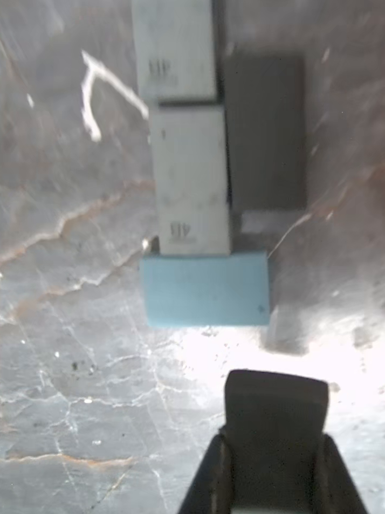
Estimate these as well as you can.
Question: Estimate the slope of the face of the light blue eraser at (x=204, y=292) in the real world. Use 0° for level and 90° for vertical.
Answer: 2 degrees

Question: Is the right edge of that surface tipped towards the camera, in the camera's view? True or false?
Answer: true

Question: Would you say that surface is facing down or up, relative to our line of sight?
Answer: down

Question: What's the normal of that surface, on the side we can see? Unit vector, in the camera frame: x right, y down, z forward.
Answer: (-0.30, 0.23, -0.93)

